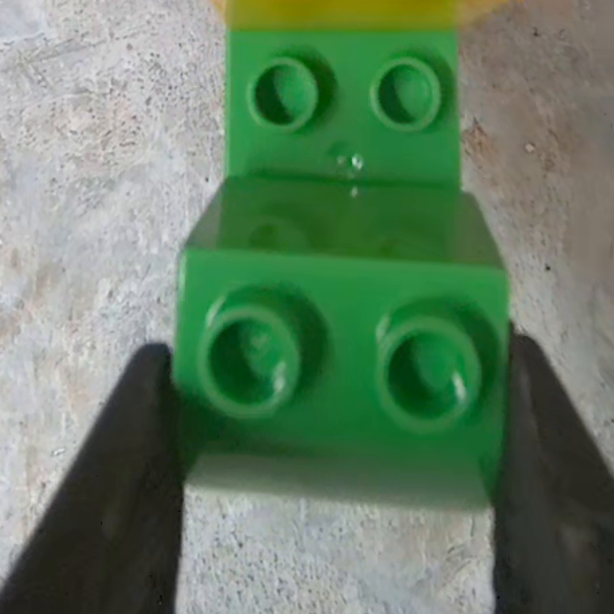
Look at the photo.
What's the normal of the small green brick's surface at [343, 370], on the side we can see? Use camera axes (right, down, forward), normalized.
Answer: (-0.10, 0.30, -0.95)
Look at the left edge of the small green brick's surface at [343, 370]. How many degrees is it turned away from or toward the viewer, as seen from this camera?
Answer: Away by 4°
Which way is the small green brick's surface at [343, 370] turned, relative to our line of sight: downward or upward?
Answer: Down
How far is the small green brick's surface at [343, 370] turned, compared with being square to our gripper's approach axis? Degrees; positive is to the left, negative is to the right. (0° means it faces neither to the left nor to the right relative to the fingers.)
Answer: 6
